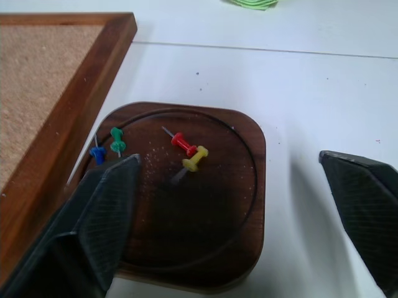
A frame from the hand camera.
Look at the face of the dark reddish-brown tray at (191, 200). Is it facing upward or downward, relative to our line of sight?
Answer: upward
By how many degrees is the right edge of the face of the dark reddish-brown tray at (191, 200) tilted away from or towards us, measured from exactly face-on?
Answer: towards us by 3°
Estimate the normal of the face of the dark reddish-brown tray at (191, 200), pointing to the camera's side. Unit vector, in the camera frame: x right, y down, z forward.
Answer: x=-0.01, y=-0.61, z=-0.79
